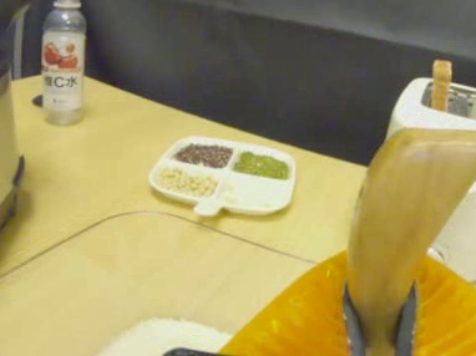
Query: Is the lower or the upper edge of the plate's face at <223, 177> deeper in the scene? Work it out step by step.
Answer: Normal (right, down, forward): [0.09, -0.87, -0.49]
Result: Upper.
